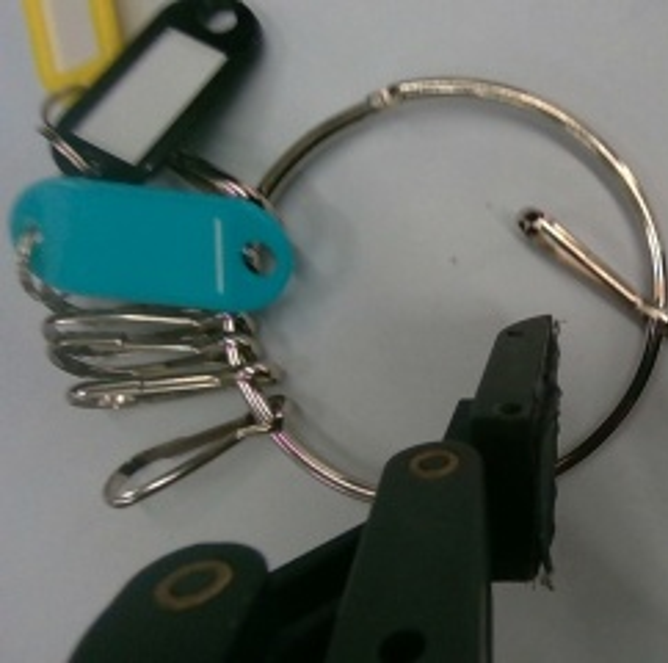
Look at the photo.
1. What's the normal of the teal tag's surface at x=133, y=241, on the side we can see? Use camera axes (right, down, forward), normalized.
x=-0.29, y=0.26, z=-0.92
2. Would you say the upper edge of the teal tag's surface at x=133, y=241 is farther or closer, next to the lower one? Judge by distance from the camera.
Closer.
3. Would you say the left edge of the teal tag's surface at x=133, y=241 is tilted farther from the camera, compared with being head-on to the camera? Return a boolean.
True
